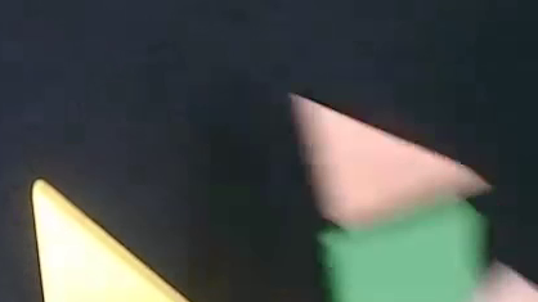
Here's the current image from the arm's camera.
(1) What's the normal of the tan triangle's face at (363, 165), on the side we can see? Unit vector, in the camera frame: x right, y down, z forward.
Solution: (0.19, 0.22, -0.96)
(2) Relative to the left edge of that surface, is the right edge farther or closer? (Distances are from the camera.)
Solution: Farther
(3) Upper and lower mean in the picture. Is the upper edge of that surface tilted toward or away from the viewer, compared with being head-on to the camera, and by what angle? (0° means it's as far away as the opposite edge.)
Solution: 15° toward
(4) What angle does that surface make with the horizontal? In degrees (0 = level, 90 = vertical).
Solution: 2°
